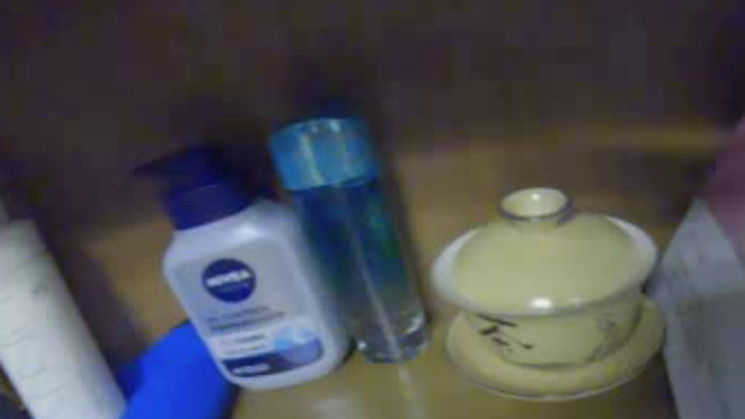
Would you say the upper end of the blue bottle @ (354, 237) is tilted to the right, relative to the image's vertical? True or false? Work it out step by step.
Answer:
Ends: upper (312, 117); lower (400, 361)
Result: False
